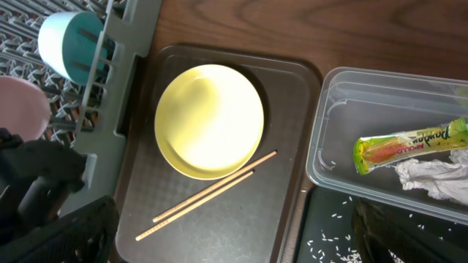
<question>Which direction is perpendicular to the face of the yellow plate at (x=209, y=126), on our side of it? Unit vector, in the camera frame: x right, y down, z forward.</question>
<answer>[-0.25, -0.08, -0.96]</answer>
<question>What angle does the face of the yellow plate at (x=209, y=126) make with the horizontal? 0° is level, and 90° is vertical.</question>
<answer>1°.</answer>
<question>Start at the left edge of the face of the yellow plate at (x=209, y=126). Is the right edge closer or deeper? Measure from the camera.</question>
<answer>Closer.</answer>
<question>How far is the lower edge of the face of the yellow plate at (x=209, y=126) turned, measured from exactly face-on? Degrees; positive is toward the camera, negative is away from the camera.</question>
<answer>6</answer>
